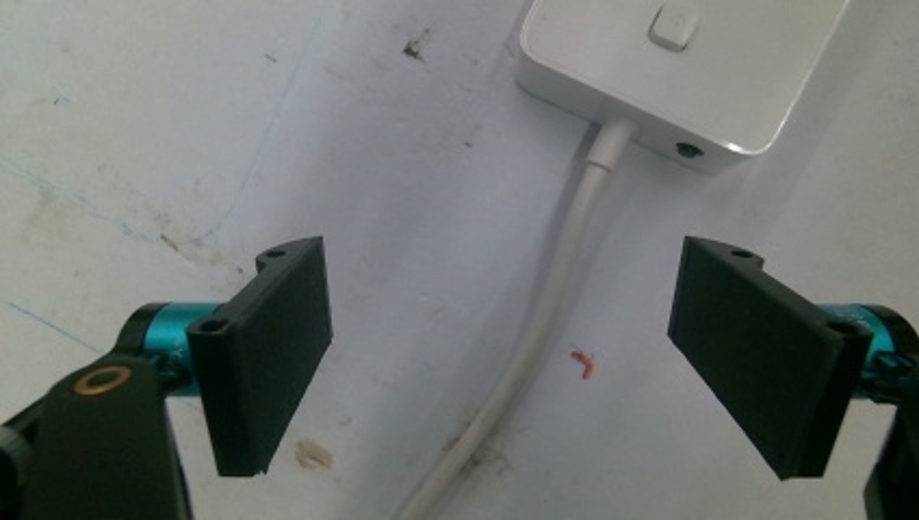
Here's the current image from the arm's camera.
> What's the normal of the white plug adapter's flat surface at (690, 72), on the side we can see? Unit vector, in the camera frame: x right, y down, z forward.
(-0.09, 0.01, -1.00)
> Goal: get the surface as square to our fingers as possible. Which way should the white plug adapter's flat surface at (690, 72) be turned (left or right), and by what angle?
turn it 6 deg right
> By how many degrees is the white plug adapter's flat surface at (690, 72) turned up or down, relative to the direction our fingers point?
18 deg up
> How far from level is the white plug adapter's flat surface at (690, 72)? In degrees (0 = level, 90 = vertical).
1 deg
